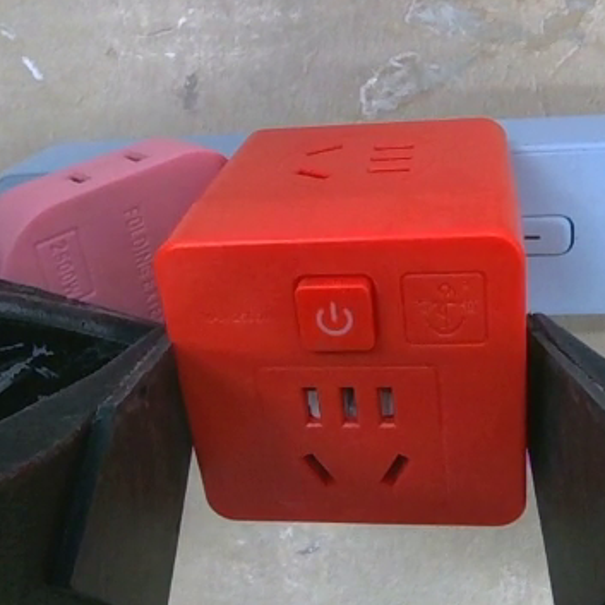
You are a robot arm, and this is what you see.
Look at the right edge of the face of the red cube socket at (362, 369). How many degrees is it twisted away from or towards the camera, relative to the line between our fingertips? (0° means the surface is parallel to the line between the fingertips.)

6 deg towards.

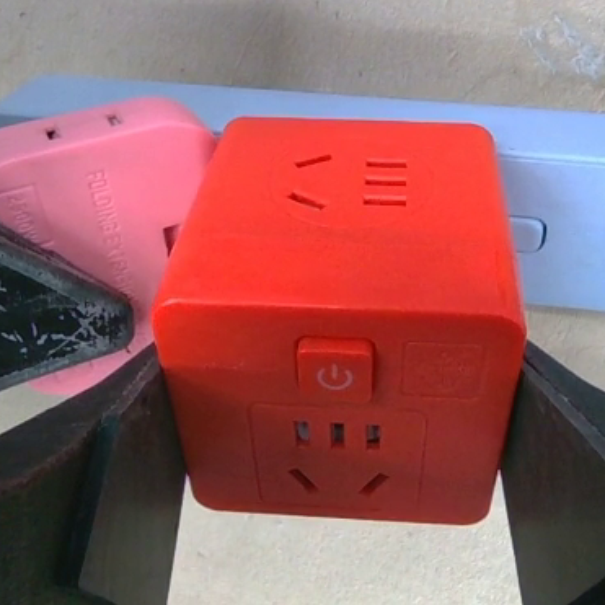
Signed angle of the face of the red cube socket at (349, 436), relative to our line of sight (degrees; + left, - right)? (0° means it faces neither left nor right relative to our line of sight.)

4

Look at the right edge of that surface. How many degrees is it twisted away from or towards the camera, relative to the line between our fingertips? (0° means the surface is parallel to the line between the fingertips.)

2 deg towards.

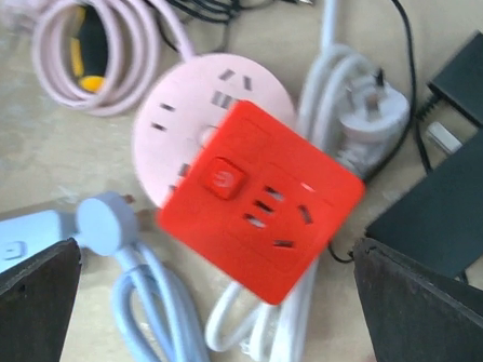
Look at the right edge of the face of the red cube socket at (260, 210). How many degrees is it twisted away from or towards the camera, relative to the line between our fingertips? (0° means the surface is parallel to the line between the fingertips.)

5 deg towards.

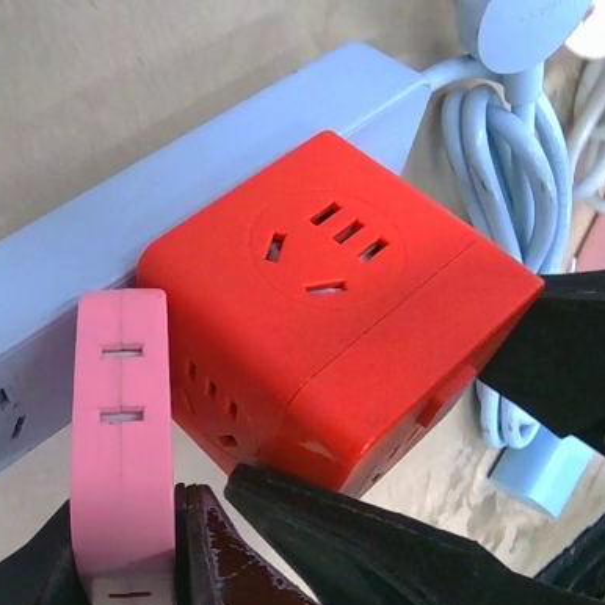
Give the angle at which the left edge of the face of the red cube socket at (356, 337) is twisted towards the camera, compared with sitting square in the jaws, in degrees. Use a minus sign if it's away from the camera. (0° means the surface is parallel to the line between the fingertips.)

-1

